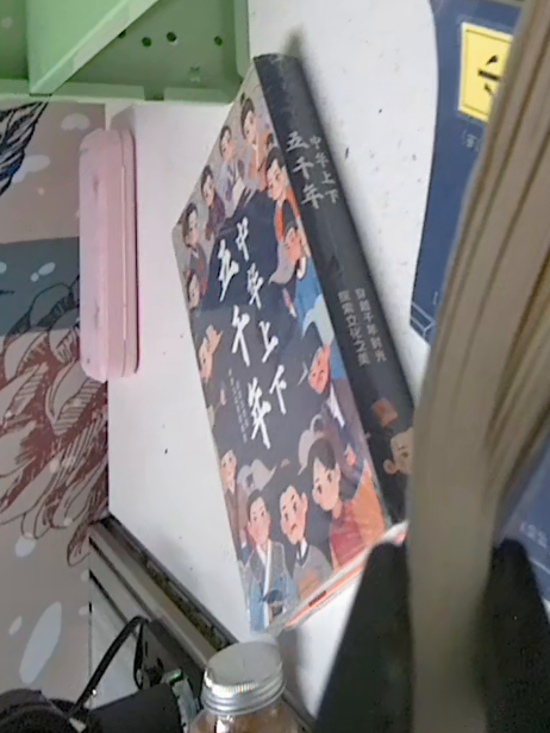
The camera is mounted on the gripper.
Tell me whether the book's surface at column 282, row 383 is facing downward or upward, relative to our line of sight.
Down
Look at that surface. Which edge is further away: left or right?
Left
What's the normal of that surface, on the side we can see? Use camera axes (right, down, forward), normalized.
(-0.91, 0.12, -0.41)
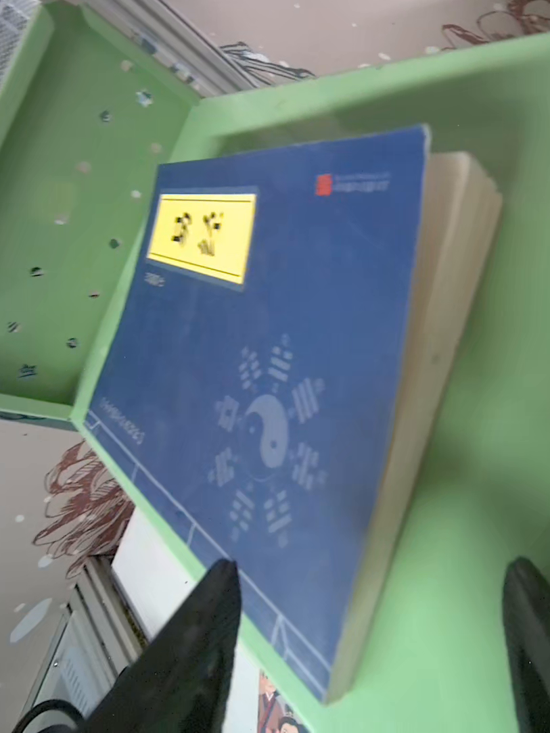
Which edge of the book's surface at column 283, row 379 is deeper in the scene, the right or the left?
Left
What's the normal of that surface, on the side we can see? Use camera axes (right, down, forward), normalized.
(-0.79, -0.07, -0.60)
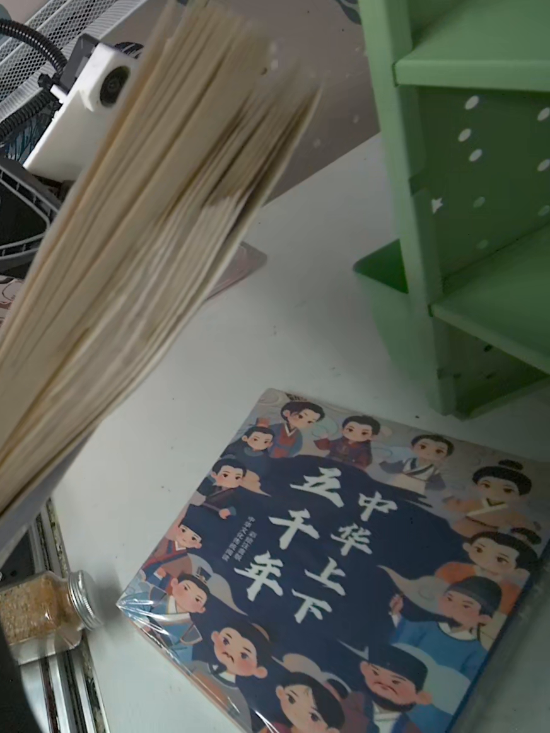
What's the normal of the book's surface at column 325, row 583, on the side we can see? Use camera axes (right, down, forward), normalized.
(-0.21, -0.64, -0.74)
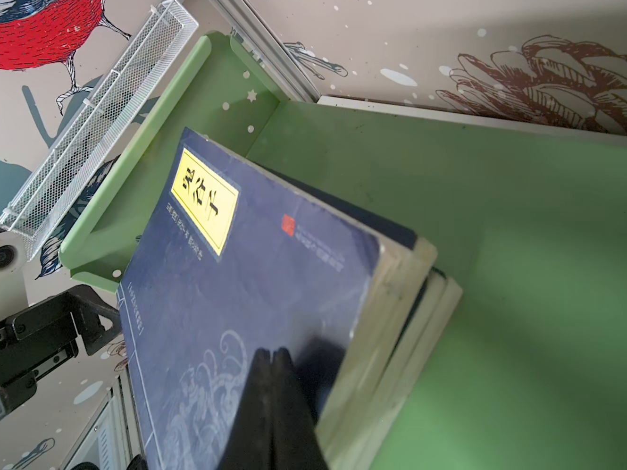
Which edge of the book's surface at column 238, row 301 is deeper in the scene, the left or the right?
Left
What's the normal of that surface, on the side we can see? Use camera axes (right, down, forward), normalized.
(-0.67, -0.21, -0.71)
